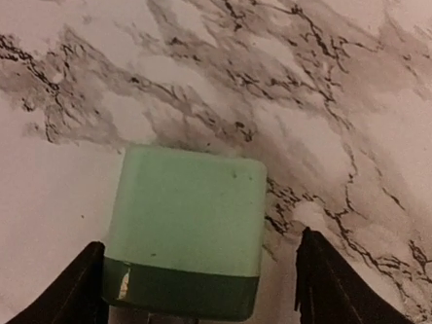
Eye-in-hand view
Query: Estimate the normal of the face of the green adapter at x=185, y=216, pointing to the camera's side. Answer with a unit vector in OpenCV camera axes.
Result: (0.11, -0.23, -0.97)
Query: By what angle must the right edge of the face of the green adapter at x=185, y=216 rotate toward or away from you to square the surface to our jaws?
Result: turn it toward me by 3 degrees
